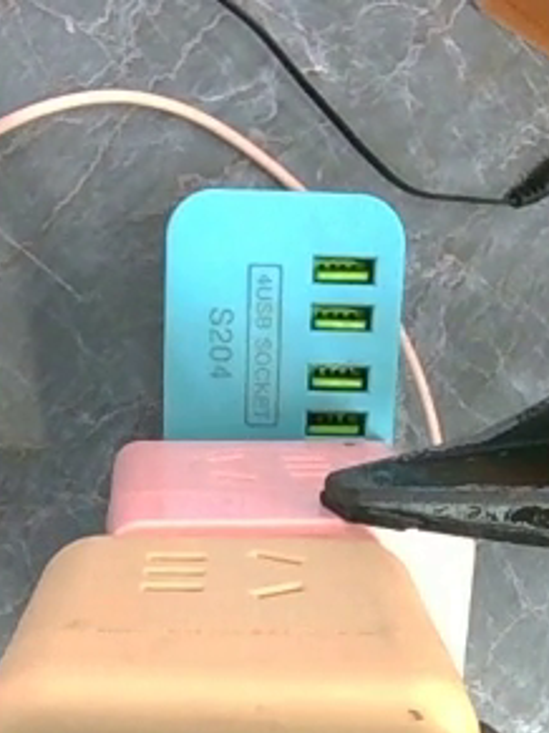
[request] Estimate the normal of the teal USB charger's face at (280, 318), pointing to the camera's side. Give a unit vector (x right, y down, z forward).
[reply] (0.07, 0.13, -0.99)
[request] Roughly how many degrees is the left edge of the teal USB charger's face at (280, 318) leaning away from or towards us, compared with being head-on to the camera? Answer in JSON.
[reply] {"direction": "towards", "degrees": 5}
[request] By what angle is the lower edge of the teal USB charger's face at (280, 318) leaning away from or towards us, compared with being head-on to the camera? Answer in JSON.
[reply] {"direction": "away", "degrees": 5}
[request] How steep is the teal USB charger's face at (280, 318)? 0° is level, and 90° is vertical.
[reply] 28 deg
